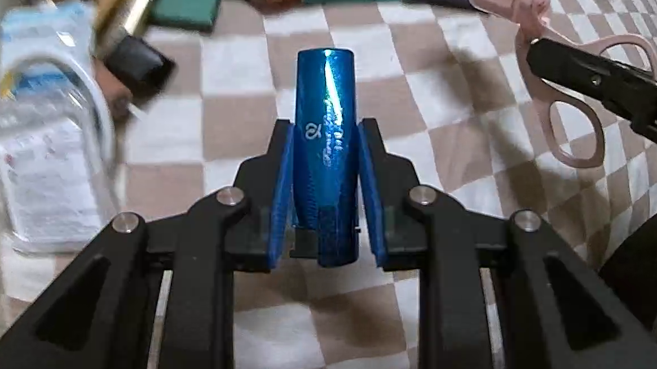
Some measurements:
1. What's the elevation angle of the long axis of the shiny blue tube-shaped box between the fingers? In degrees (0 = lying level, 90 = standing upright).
2°
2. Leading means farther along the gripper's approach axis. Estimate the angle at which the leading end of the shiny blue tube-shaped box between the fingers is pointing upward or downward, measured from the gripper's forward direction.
up by 45°
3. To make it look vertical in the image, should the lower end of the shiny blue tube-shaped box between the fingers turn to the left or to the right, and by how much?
turn it right by 1°
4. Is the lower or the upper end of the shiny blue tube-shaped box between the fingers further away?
upper
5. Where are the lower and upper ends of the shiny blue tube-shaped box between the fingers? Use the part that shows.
[323, 267] and [326, 48]
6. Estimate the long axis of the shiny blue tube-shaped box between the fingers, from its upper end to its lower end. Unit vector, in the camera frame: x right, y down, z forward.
[-0.01, 0.99, -0.10]
